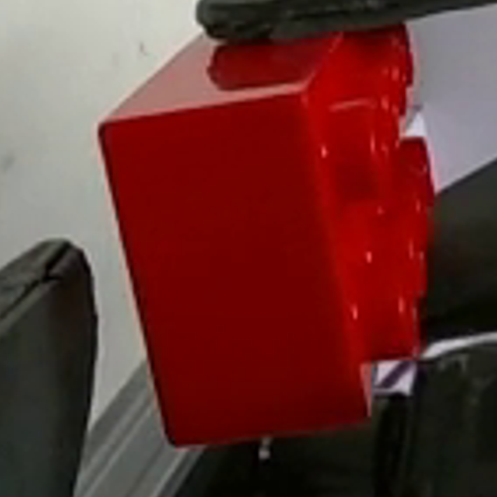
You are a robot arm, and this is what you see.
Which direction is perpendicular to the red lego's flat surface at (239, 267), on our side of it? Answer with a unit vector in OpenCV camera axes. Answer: x=-0.08, y=0.32, z=-0.94
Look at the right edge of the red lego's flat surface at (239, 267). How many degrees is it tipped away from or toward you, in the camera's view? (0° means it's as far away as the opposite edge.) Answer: 6 degrees toward.
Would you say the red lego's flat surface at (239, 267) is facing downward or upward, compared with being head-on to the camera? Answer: Down.
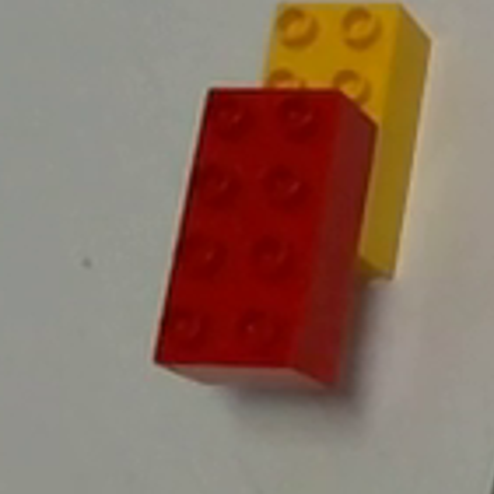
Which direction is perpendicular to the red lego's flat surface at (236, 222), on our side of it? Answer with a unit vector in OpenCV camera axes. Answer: x=-0.45, y=-0.32, z=-0.83
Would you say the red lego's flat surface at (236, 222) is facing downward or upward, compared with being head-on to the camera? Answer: Up.
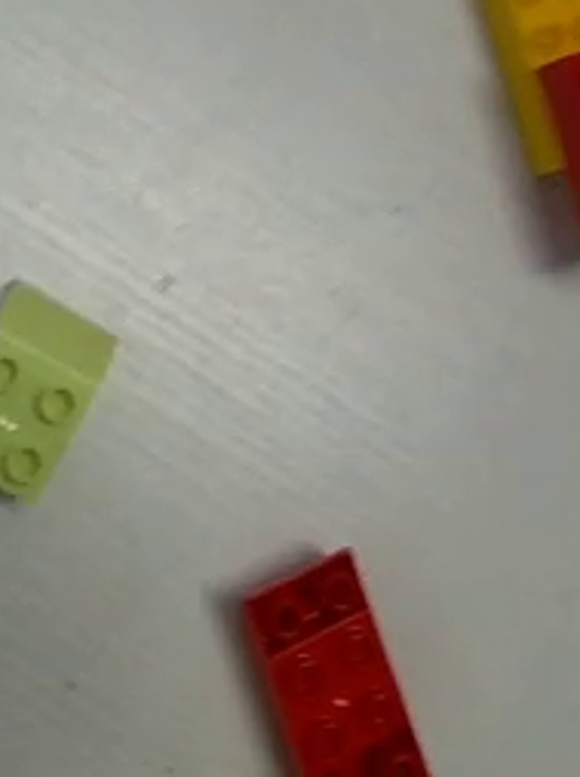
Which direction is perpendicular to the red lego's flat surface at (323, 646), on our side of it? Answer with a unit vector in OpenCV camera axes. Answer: x=0.31, y=-0.05, z=-0.95
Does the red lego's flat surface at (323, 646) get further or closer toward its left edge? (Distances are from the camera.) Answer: Closer.
